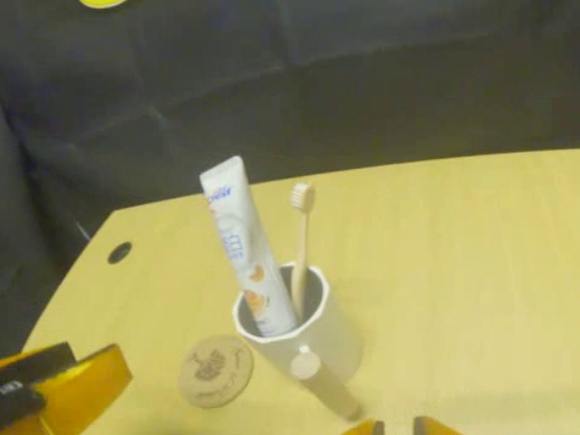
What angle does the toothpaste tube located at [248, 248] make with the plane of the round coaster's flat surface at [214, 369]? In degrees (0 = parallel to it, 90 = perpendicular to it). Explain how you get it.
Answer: Ends: lower [283, 333]; upper [218, 160]
Axis, upper to lower (right, down, forward): [0.31, 0.95, -0.04]
Other normal: [-0.38, -0.74, -0.55]
Result: 53°.
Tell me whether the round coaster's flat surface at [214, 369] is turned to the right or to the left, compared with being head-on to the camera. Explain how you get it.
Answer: Normal (right, down, forward): [-0.38, -0.74, -0.55]
Result: To the left.
